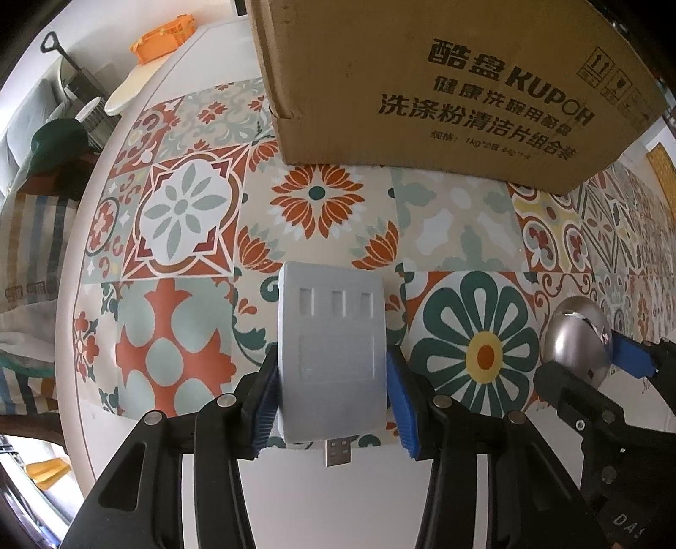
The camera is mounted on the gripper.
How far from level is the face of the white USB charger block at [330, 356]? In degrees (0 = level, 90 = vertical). 15 deg
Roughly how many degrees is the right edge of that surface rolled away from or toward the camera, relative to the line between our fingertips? away from the camera by 15 deg
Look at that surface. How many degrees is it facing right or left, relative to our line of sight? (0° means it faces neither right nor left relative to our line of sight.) right by 15 deg
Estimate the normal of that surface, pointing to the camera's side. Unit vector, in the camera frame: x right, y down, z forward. (0.28, -0.27, -0.92)
